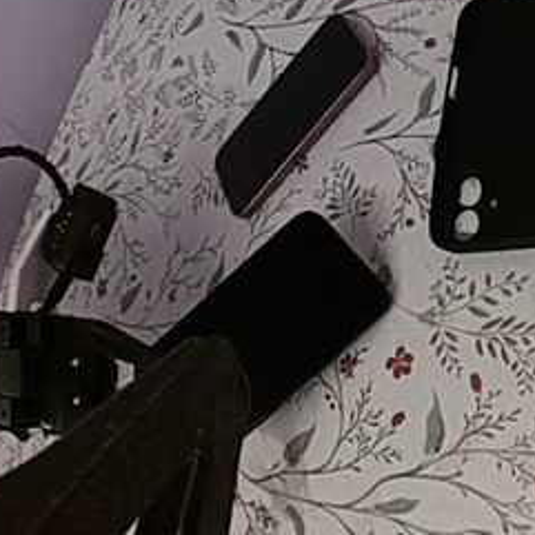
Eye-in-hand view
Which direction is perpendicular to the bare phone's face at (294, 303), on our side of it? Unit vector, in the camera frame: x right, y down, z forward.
x=-0.33, y=-0.07, z=-0.94

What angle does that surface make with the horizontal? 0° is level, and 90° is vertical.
33 deg.

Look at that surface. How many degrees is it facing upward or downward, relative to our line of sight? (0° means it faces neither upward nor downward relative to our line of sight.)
1 deg up.

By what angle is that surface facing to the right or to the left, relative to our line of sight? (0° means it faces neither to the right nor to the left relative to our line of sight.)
17 deg left.

